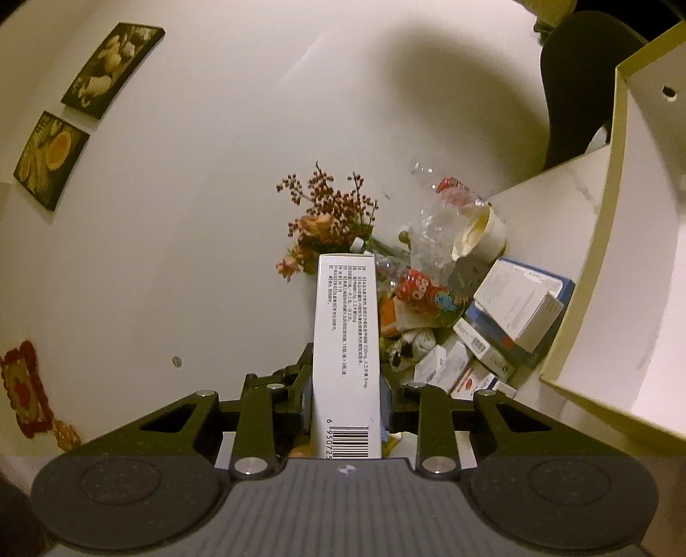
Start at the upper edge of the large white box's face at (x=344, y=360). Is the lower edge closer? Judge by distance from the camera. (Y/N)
Y

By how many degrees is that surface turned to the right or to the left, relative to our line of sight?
1° right

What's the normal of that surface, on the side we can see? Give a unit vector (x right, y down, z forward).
x=0.01, y=-0.61, z=-0.79

